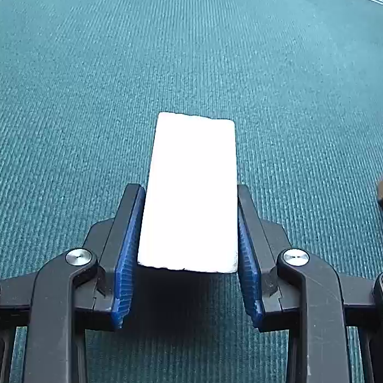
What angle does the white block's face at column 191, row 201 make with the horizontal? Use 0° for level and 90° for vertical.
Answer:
6 degrees.
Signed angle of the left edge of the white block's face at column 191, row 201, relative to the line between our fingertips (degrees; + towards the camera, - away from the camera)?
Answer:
4
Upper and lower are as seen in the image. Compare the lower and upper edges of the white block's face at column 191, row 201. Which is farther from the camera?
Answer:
The upper edge.
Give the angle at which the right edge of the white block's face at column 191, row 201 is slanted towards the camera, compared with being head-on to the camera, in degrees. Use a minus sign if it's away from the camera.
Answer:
-7
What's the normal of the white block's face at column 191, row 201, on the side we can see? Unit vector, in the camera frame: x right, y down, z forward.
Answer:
(0.10, -0.45, -0.89)
